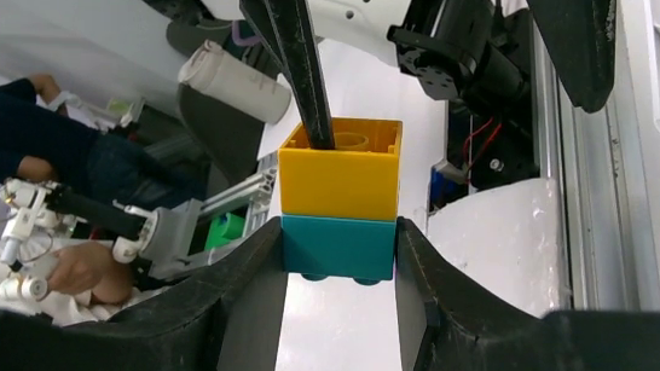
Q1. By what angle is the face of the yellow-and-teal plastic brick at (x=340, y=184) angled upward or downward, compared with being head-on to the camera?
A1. 25 deg down.

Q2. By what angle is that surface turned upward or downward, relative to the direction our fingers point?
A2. 27 deg up.

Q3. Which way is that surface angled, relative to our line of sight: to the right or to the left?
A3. Left.

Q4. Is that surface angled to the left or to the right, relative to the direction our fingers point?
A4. Left.

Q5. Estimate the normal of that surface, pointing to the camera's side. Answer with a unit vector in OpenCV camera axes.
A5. (-0.20, 0.42, -0.88)

